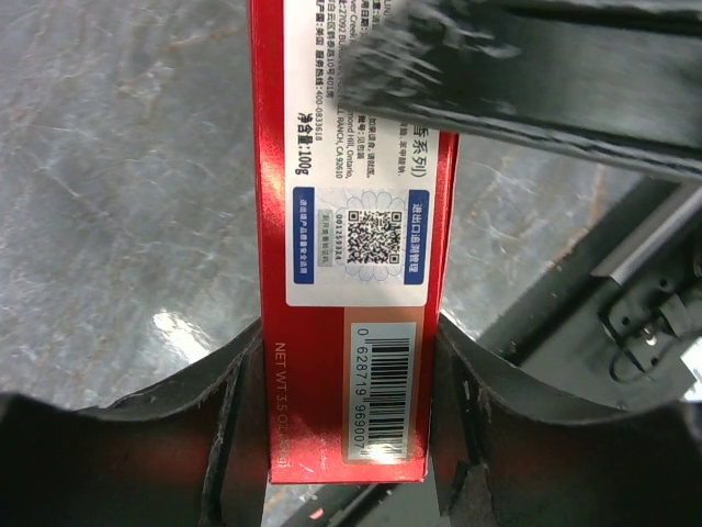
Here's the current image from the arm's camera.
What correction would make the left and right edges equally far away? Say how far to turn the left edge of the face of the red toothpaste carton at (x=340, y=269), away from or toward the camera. Turn it 1° away from the camera.
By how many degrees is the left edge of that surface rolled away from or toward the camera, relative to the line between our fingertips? 3° toward.
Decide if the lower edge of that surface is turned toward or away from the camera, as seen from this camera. Away.
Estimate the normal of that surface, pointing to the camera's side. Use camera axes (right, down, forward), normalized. x=0.04, y=0.26, z=-0.97
